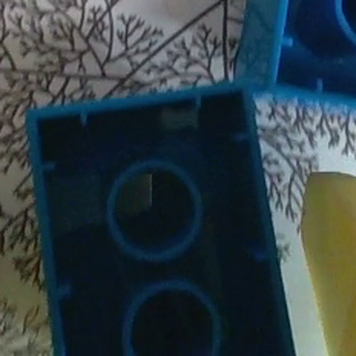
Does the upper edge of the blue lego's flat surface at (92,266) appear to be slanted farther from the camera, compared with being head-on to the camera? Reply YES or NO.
NO
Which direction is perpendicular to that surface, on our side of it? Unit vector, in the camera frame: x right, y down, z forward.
x=0.18, y=0.11, z=-0.98
